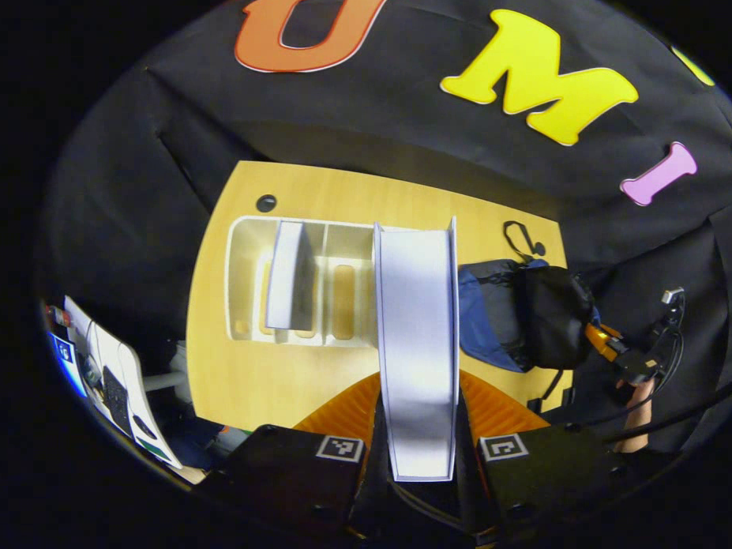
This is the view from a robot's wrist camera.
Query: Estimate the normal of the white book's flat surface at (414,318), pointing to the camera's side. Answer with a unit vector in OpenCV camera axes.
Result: (-0.13, -0.12, -0.98)
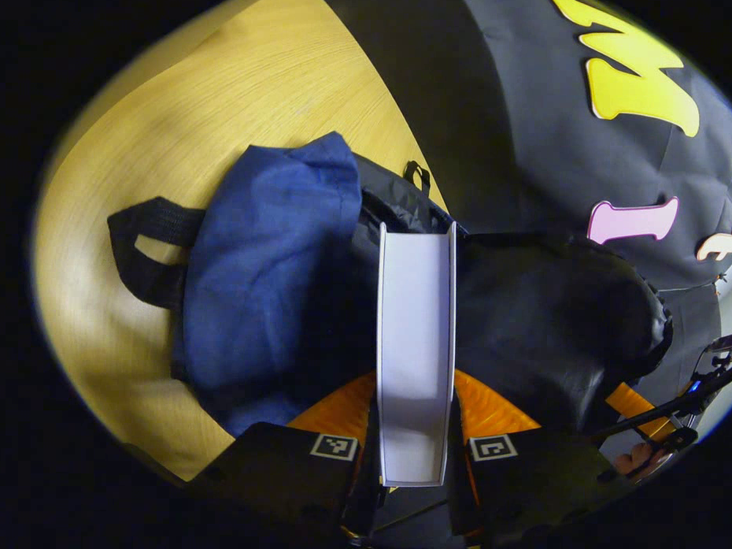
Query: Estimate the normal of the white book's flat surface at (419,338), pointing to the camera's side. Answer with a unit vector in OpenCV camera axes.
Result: (-0.22, -0.18, -0.96)
